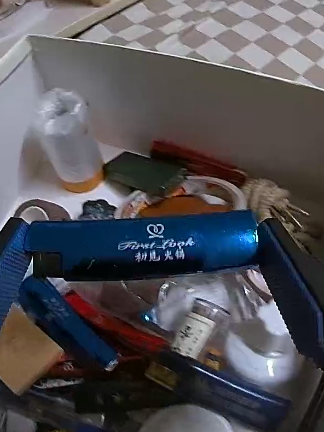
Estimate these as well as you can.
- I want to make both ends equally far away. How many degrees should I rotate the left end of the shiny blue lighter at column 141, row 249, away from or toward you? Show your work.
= Ends: left column 24, row 252; right column 258, row 236
Axis, right to left (right, down, forward): x=-0.99, y=0.08, z=-0.07
Result: 0 degrees
